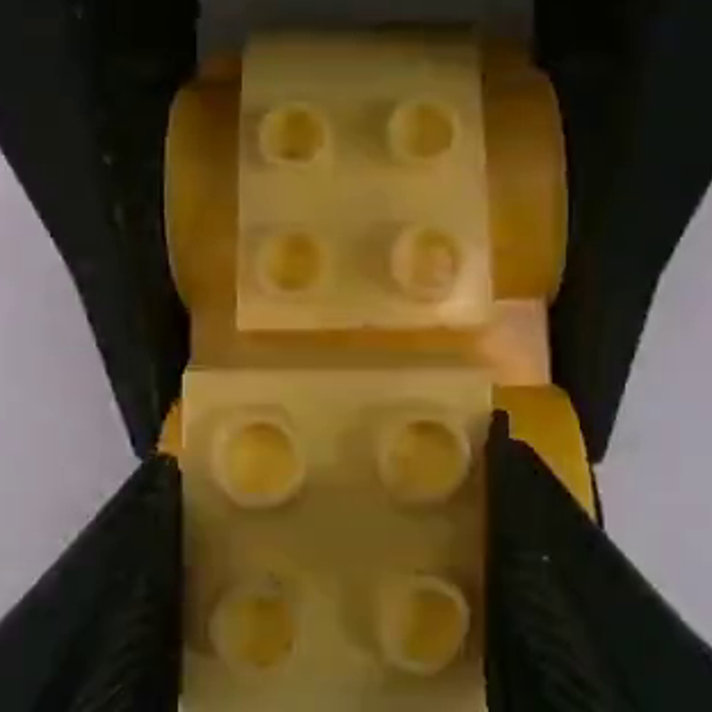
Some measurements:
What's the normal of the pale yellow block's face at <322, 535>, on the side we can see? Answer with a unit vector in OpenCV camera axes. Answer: (0.07, 0.02, -1.00)
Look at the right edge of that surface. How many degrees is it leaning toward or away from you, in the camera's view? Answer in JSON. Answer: {"direction": "away", "degrees": 2}
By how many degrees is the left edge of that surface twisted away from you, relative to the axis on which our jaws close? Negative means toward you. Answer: -3
